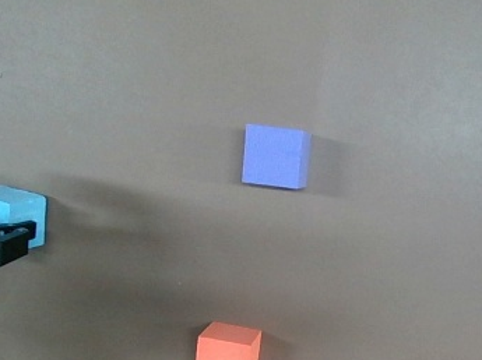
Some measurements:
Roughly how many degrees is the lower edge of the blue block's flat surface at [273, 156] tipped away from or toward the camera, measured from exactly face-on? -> 4° away
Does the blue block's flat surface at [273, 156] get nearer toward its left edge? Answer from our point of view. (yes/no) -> No
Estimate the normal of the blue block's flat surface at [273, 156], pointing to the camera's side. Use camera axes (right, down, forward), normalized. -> x=-0.26, y=0.12, z=-0.96
